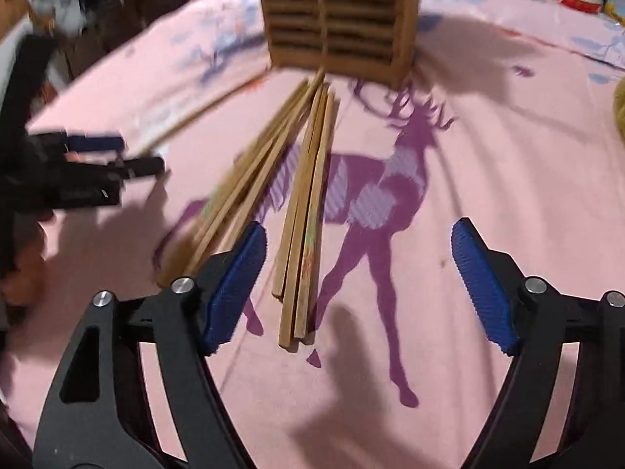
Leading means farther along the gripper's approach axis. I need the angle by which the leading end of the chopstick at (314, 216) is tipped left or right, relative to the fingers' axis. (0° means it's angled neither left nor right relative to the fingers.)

right by 2 deg

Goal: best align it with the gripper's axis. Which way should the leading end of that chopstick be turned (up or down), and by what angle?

turn it down by 30 deg

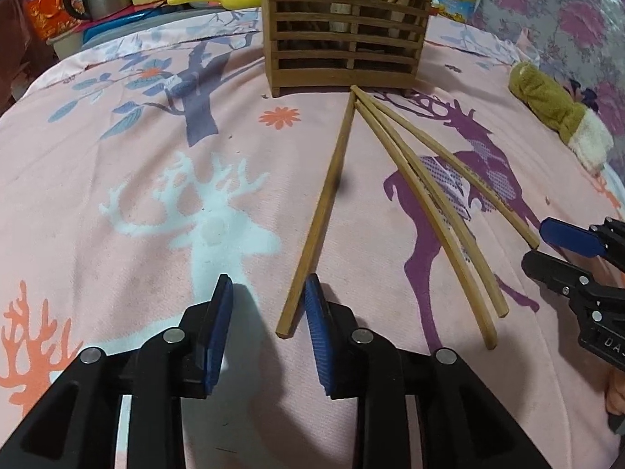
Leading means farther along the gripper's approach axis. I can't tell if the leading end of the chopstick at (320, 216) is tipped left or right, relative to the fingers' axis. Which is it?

right

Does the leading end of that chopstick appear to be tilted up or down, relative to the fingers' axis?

up

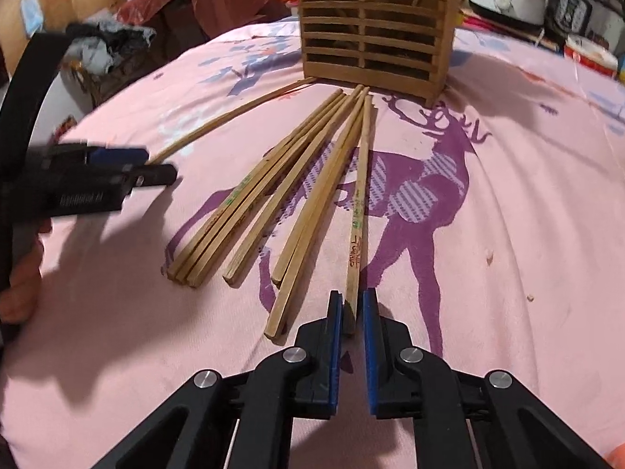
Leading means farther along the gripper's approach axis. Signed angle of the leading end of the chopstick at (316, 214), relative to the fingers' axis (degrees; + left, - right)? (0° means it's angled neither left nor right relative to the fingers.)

-17

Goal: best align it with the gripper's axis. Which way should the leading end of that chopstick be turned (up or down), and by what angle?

turn it down by 38 deg

